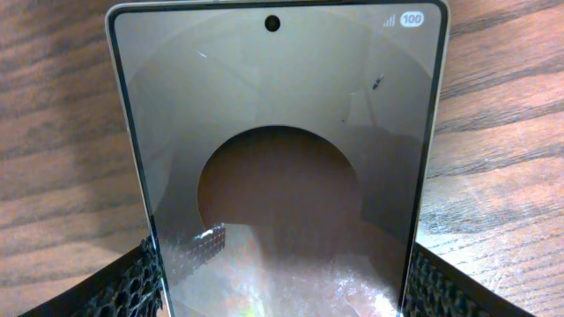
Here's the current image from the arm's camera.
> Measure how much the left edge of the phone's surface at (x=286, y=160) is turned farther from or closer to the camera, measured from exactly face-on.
0 deg
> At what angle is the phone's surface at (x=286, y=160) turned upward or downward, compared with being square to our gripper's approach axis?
Up by 7 deg
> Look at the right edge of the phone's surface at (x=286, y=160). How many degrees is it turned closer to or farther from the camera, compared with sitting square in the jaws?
0 deg
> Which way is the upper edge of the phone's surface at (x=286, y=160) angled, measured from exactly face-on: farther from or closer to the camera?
Closer
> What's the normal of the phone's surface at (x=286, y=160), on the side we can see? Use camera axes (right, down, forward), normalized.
x=-0.02, y=0.33, z=-0.94
